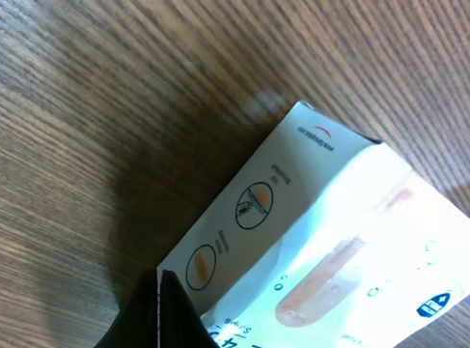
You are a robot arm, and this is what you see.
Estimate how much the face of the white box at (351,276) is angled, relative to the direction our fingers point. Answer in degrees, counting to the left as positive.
-9
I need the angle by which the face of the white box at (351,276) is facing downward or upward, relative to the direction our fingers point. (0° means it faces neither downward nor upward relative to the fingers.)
1 degree down
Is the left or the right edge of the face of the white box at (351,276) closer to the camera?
Left
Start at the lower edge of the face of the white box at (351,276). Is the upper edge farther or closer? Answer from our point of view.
Closer
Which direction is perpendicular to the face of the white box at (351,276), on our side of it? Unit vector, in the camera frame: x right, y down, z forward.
(0.34, 0.46, -0.82)
